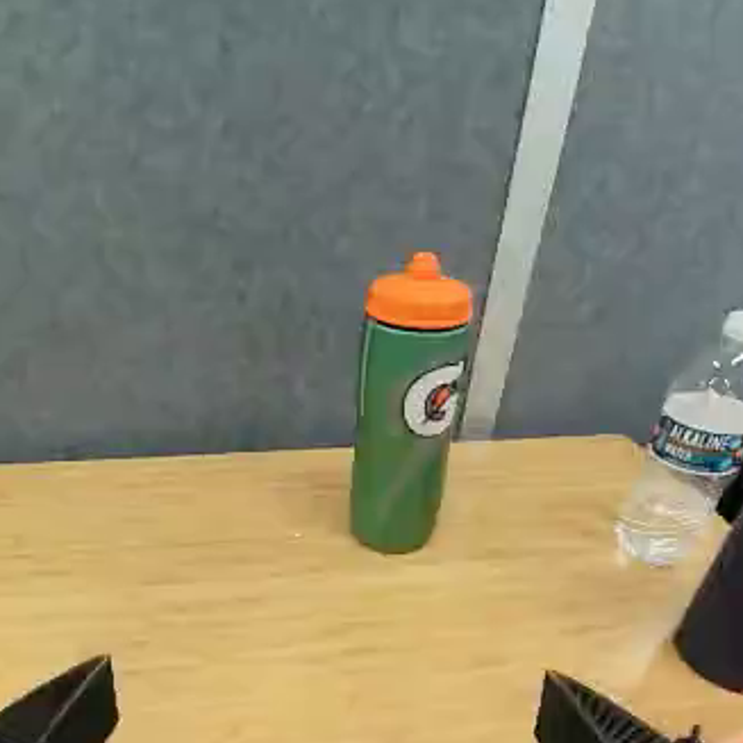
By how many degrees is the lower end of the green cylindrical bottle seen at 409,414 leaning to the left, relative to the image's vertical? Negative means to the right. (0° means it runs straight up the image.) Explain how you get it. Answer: Ends: lower 394,554; upper 425,253
Result: 6
